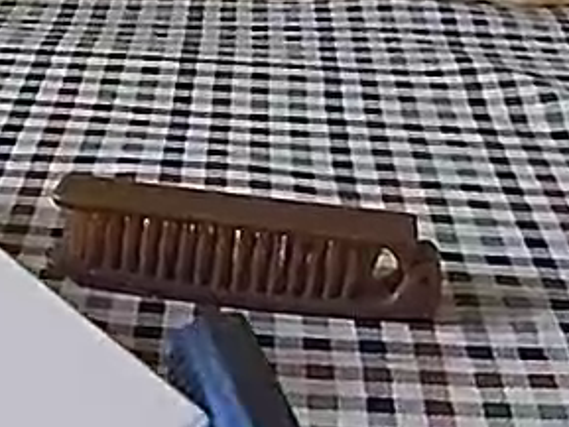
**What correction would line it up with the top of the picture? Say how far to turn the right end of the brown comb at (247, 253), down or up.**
Turn it up by 7 deg

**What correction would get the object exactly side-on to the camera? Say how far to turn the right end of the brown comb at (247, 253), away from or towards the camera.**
Turn it away from the camera by 2 deg

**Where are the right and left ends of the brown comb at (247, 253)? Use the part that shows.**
(443, 276) and (51, 225)

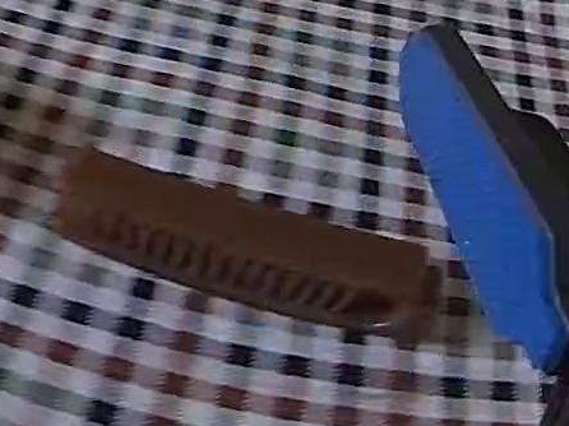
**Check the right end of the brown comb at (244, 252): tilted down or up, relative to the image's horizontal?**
Down

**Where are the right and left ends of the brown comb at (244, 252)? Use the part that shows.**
(436, 297) and (55, 190)

